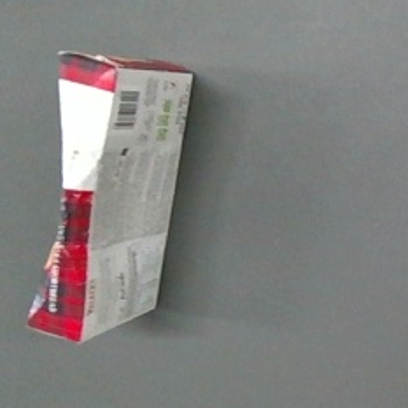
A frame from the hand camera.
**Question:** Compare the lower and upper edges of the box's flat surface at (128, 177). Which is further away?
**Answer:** Lower.

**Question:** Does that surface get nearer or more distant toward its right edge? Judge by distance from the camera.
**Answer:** More distant.

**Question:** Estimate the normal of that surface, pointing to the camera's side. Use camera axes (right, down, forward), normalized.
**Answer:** x=0.85, y=0.29, z=-0.43

